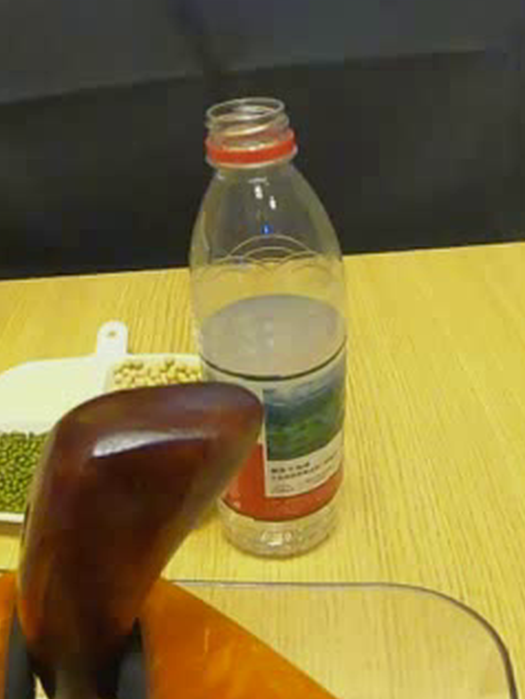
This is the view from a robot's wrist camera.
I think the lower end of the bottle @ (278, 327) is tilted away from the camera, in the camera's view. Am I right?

Yes.

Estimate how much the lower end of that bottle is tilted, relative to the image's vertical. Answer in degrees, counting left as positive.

-8

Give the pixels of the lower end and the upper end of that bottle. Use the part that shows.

(300, 555) and (238, 99)

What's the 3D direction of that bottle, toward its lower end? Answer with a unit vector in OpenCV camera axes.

[0.12, 0.89, 0.45]

